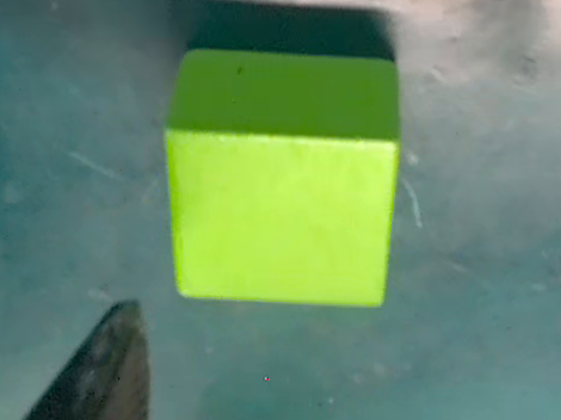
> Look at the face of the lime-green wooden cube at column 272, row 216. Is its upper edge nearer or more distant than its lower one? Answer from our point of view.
nearer
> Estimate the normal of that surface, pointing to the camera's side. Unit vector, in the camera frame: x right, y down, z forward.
(-0.08, 0.74, -0.67)
